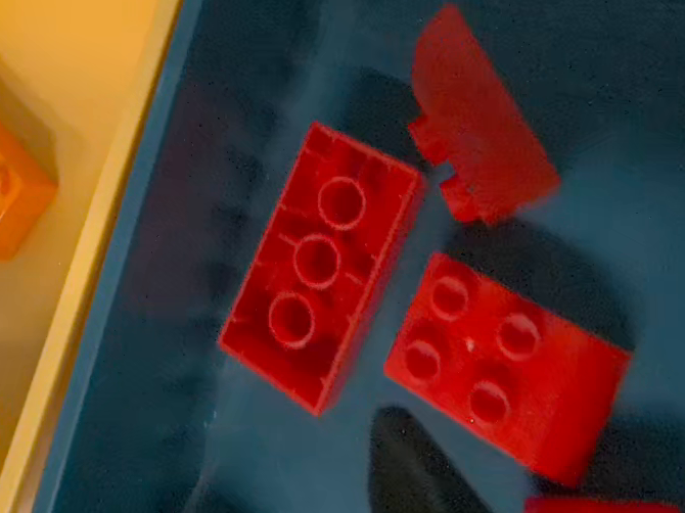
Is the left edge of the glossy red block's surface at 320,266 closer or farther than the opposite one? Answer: farther
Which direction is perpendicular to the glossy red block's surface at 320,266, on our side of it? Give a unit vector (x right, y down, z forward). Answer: (-0.15, 0.07, -0.99)
